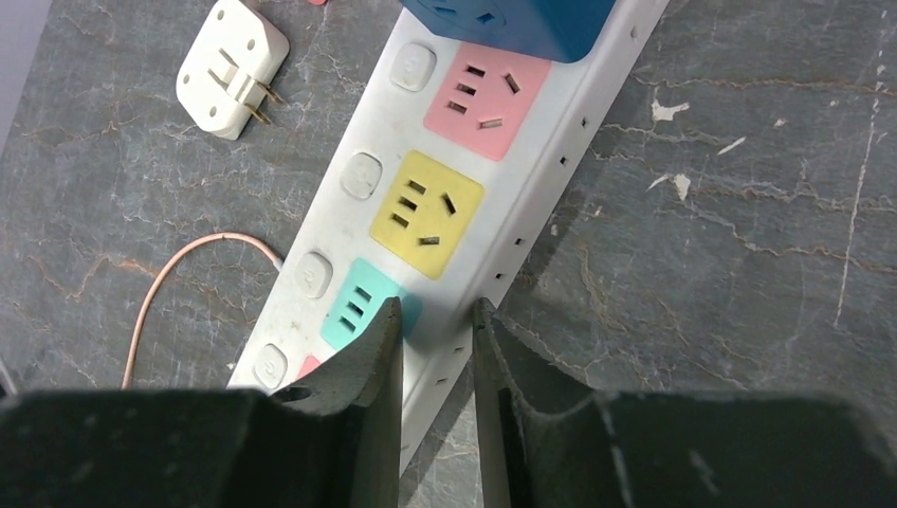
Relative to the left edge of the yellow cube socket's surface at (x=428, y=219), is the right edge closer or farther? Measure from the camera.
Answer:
closer
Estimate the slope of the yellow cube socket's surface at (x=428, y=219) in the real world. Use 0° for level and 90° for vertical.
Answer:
2 degrees
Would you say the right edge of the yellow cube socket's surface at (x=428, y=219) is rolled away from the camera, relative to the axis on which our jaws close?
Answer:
no
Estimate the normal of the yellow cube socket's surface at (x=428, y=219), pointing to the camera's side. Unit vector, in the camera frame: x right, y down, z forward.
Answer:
x=-0.48, y=-0.05, z=-0.88
